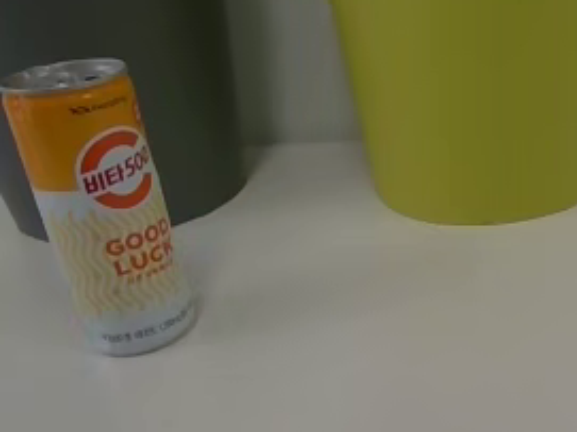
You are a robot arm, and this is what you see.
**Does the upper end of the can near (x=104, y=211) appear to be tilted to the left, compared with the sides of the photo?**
yes

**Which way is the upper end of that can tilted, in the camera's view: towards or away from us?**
towards us

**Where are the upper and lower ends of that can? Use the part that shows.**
(x=62, y=61) and (x=144, y=352)

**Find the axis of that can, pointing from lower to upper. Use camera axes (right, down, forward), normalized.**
(-0.14, -0.91, -0.39)

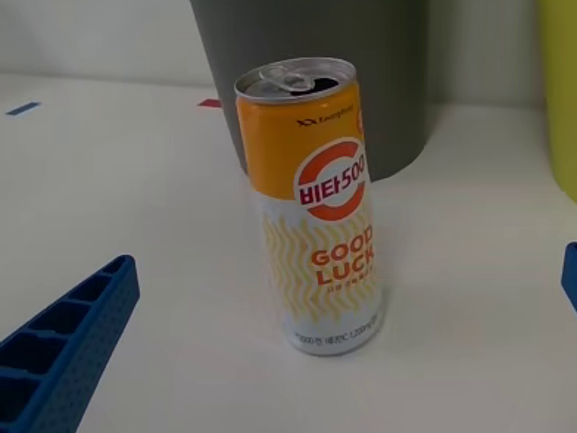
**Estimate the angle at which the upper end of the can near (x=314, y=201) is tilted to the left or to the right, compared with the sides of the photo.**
8° to the left

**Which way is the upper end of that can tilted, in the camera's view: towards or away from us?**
towards us

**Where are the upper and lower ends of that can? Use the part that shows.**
(x=294, y=58) and (x=335, y=354)

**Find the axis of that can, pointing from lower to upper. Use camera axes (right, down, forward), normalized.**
(-0.14, -0.84, -0.53)

